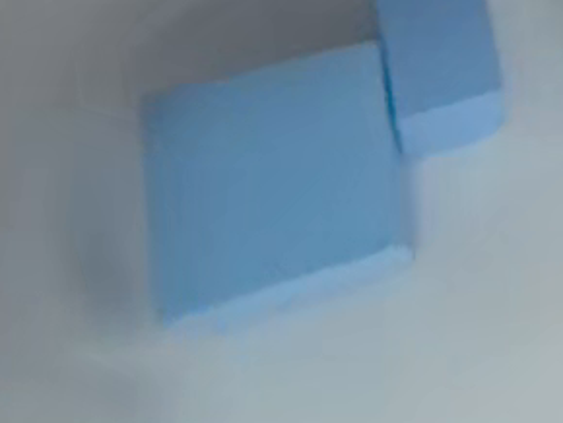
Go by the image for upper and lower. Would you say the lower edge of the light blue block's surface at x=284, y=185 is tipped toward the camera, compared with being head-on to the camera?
yep
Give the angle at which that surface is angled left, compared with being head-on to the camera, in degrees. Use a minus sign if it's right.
8
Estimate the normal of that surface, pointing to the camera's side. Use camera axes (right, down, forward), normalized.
x=-0.13, y=-0.13, z=-0.98
